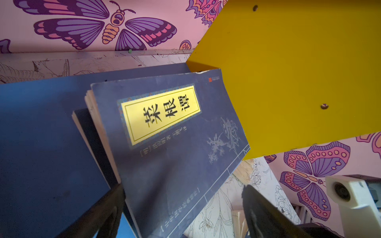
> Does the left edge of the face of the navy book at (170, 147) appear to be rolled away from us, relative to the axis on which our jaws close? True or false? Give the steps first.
Normal (right, down, forward): [0.68, -0.22, -0.70]
Line between the fingertips: [1.00, 0.00, 0.07]
Result: False.
